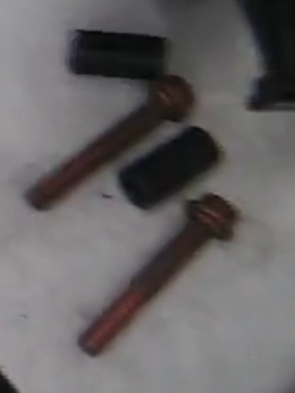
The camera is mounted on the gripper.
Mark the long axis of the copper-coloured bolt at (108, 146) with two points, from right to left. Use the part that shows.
(190, 86) and (30, 204)
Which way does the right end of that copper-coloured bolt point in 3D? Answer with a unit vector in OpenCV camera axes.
[0.73, -0.59, 0.33]
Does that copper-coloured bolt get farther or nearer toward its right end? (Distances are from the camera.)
farther
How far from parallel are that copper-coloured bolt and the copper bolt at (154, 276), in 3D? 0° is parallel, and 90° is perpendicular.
8 deg
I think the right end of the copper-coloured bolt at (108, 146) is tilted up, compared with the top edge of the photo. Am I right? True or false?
true
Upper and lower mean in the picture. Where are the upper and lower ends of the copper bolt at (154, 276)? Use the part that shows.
(227, 200) and (84, 351)
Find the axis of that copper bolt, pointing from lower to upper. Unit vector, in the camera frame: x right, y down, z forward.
[0.63, -0.69, 0.35]
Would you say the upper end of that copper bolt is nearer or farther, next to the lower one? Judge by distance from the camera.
farther
